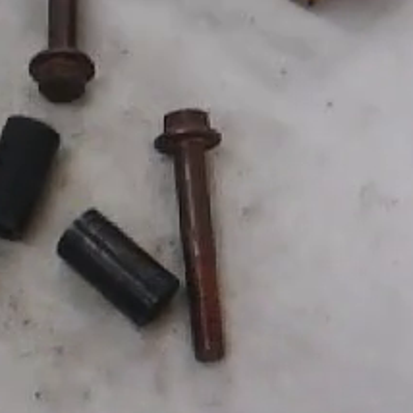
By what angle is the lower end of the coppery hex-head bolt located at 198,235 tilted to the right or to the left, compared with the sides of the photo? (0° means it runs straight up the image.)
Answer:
7° right
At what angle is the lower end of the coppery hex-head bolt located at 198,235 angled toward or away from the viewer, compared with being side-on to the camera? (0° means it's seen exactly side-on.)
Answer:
16° toward
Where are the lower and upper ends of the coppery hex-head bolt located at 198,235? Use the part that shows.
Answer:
212,362 and 183,110
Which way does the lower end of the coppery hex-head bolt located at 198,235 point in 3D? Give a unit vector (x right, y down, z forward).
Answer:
x=0.11, y=0.95, z=-0.30
